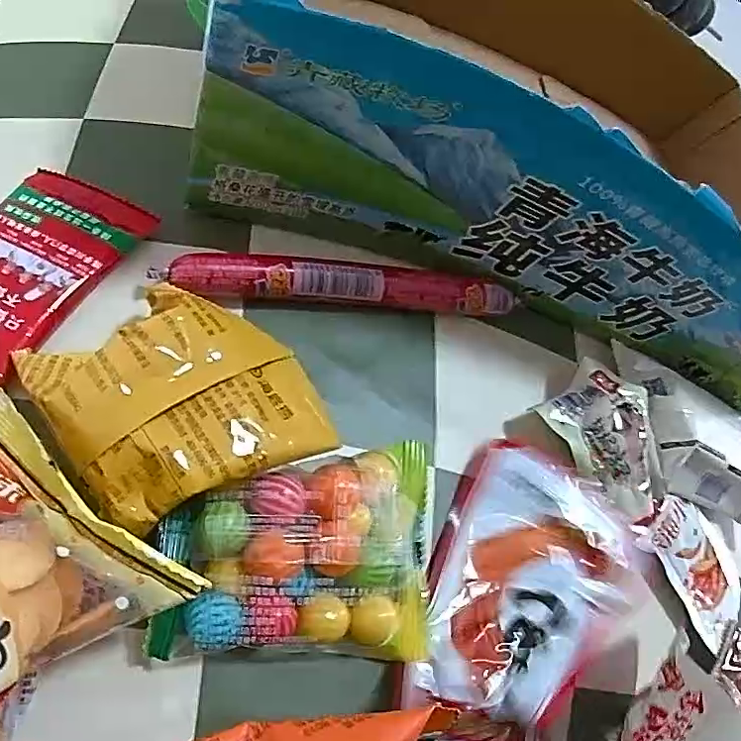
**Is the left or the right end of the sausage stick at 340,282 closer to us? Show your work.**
Ends: right 516,309; left 162,278
Axis, left to right (right, down, forward): [0.91, 0.03, 0.41]
Result: Left

